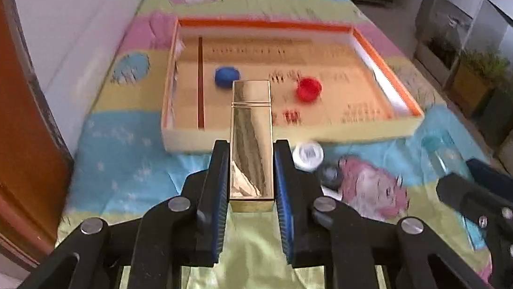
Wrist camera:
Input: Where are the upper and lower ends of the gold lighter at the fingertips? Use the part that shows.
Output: <248, 80> and <254, 211>
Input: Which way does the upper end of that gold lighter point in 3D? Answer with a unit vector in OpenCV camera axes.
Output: (-0.05, -0.95, 0.32)
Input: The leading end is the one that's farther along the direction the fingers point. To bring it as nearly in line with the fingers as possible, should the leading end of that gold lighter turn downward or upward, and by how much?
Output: Turn it downward by 42°.
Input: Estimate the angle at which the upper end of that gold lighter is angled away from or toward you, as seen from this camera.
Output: Away from me by 19°.
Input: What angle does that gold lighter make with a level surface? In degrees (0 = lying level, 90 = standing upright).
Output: 21°.
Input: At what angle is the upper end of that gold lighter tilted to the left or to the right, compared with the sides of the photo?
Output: To the left by 3°.
